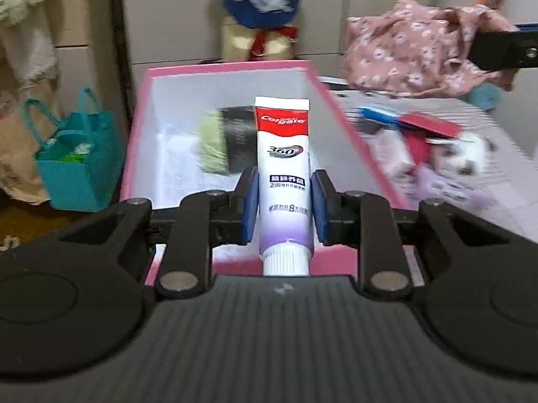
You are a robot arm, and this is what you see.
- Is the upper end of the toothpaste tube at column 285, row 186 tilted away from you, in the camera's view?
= yes
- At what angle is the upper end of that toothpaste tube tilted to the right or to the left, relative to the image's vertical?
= to the left by 3 degrees
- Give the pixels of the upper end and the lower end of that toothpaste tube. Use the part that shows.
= column 280, row 95 and column 289, row 276
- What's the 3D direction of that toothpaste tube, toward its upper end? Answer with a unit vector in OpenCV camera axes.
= x=-0.01, y=-0.83, z=0.55
